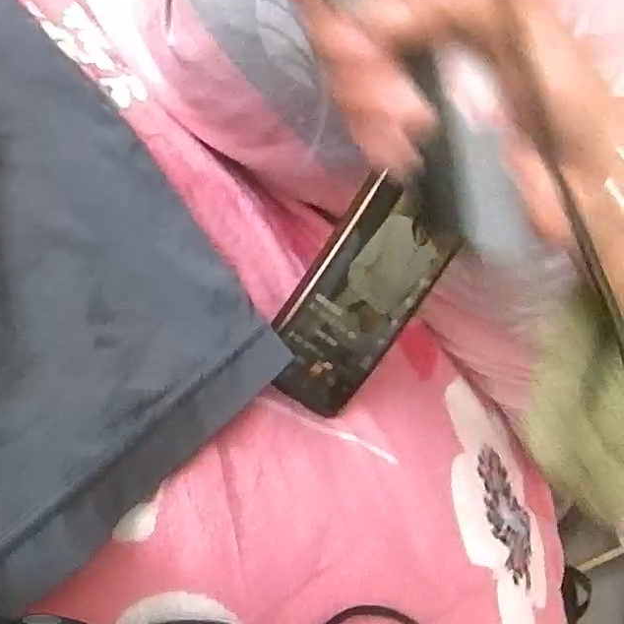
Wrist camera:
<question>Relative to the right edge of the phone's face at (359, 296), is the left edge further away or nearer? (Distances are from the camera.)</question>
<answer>Nearer</answer>
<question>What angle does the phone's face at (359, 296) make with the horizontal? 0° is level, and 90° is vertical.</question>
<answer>61°</answer>
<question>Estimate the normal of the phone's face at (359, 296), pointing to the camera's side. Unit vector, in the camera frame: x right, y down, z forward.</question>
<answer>[0.50, 0.43, -0.75]</answer>
